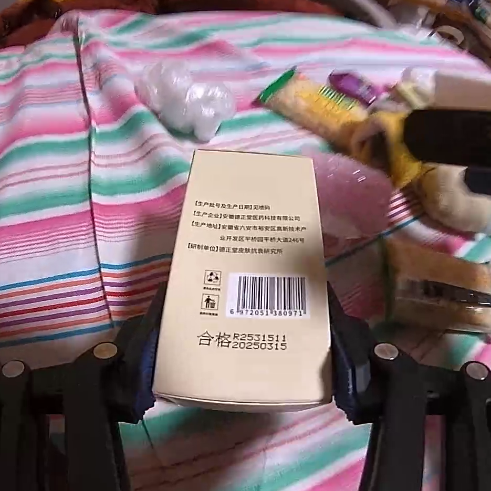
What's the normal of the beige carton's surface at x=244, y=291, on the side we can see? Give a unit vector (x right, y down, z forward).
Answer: x=0.01, y=-0.52, z=-0.85
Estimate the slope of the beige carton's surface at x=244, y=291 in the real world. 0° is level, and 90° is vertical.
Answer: 9 degrees
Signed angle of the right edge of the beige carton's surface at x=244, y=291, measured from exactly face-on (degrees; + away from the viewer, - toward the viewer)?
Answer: 0
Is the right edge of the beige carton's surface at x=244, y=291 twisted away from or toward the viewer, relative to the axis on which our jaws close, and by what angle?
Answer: 0 degrees
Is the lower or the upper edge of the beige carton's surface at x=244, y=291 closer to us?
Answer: the lower edge
